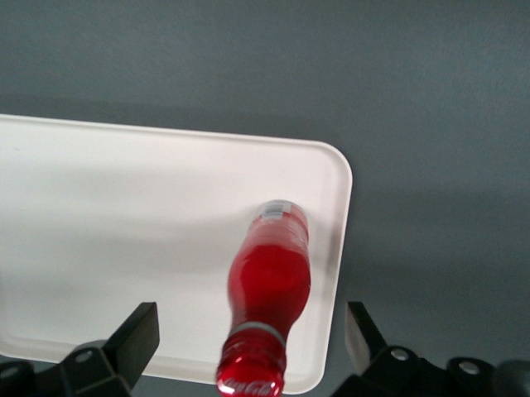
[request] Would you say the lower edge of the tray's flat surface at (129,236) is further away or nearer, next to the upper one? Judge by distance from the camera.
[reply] further away
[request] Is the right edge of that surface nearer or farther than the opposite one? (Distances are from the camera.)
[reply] nearer
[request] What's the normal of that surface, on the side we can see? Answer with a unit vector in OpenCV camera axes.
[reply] (-0.08, 0.23, -0.97)
